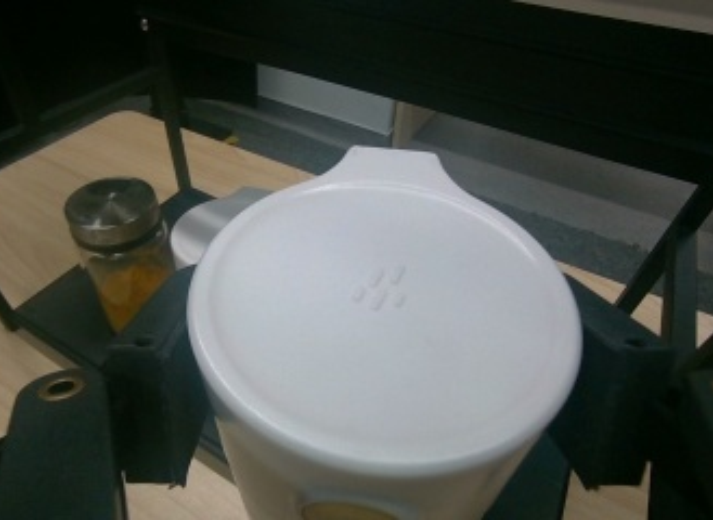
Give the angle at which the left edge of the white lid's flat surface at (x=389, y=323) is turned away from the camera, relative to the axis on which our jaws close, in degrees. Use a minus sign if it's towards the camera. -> -2
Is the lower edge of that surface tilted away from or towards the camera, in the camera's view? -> Towards the camera.
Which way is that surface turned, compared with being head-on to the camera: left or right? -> Right.
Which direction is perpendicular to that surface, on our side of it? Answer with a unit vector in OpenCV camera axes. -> x=0.09, y=-0.68, z=-0.73
